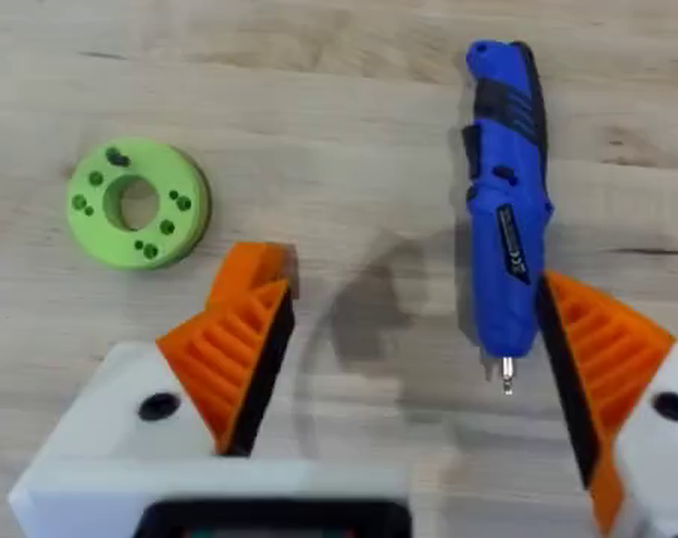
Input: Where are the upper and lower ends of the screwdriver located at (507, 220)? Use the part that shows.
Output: (508, 38) and (506, 393)
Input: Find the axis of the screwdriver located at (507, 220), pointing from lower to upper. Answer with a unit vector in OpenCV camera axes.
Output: (0.03, -1.00, 0.06)
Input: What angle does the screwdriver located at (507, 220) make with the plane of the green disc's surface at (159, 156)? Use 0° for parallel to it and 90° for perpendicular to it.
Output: 3°
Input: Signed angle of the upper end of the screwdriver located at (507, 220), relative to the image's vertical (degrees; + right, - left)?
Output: 0
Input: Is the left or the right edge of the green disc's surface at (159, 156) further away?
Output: left
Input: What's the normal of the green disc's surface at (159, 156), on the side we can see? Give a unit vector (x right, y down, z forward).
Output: (-0.12, -0.01, -0.99)
